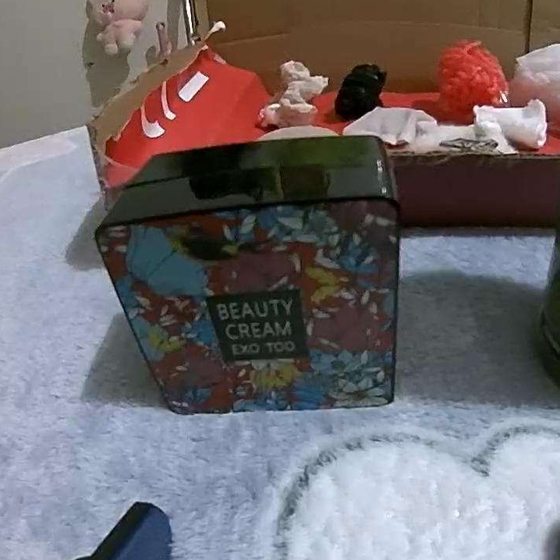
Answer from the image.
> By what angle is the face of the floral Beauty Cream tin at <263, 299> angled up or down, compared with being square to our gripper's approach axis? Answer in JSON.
{"direction": "down", "degrees": 29}
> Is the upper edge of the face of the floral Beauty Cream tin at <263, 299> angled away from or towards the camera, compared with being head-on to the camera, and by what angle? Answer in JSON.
{"direction": "towards", "degrees": 36}
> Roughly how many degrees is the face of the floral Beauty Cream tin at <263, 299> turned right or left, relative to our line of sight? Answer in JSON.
{"direction": "left", "degrees": 7}
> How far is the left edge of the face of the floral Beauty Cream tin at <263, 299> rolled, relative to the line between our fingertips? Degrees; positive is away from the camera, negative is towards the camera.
-3
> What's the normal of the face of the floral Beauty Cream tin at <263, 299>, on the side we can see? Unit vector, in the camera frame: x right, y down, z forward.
[-0.08, 0.56, -0.83]
